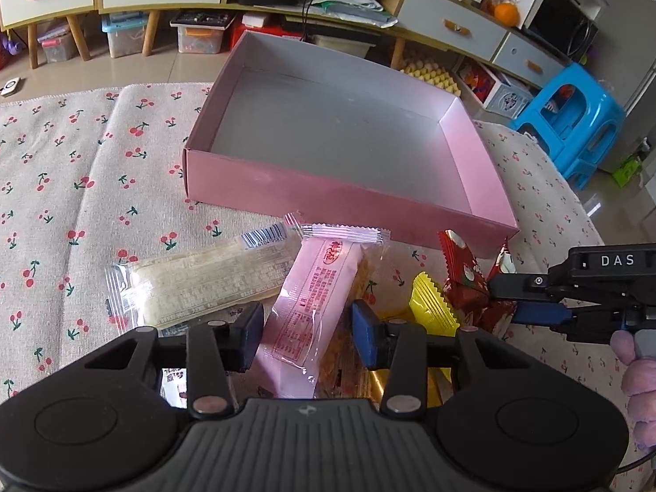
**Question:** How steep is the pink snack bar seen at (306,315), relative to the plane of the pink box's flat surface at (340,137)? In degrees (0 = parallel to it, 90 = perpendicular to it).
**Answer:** 8 degrees

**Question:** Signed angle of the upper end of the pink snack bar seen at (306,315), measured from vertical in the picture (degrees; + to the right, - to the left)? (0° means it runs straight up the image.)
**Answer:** 21

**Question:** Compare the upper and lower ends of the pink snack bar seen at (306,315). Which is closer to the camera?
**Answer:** the lower end

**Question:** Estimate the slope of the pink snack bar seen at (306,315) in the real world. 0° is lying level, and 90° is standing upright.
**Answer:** 8 degrees

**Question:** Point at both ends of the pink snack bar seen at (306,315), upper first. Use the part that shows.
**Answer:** (337,234) and (274,396)

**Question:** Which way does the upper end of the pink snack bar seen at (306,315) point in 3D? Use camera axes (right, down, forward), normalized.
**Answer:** x=0.32, y=-0.83, z=0.45

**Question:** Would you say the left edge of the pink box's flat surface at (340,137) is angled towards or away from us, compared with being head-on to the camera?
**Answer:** towards us

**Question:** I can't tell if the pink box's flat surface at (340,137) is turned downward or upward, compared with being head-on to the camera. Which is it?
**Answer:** upward

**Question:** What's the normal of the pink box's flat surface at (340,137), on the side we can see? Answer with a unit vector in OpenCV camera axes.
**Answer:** x=0.31, y=-0.48, z=-0.82

